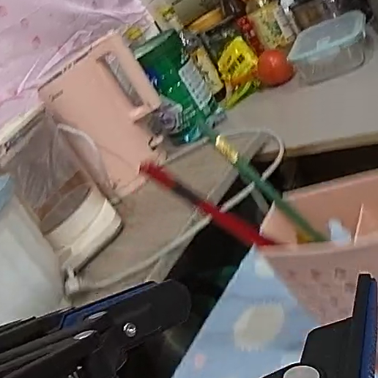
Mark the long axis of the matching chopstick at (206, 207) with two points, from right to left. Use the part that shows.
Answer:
(271, 249) and (142, 163)
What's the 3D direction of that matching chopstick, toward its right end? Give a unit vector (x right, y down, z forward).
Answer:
[0.74, 0.50, 0.45]
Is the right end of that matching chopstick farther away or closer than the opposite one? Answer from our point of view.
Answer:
Farther away
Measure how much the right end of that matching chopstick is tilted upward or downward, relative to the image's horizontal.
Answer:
Down by 34°
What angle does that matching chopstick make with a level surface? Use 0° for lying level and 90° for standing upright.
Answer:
70°
